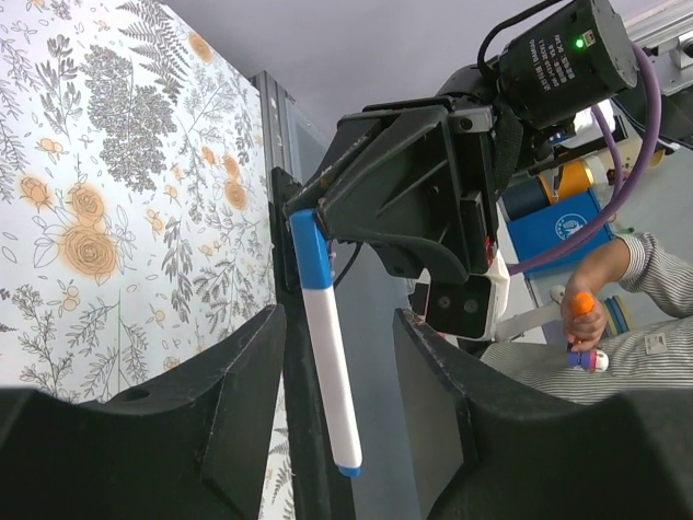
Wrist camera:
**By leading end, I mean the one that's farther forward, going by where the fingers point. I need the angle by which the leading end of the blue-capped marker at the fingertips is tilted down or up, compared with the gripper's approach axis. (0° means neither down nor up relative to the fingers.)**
Up by 55°

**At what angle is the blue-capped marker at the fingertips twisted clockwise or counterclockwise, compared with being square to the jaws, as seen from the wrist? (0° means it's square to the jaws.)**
Counterclockwise by 10°

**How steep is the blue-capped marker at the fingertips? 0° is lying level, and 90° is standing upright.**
17°

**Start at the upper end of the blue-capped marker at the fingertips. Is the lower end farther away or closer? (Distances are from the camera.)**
Farther away

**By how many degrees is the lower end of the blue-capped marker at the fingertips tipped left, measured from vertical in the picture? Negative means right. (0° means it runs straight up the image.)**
-10

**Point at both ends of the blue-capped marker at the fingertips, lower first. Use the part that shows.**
x=350, y=477 and x=304, y=210

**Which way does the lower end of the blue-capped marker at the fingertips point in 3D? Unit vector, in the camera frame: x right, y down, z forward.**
(0.14, 0.96, 0.26)

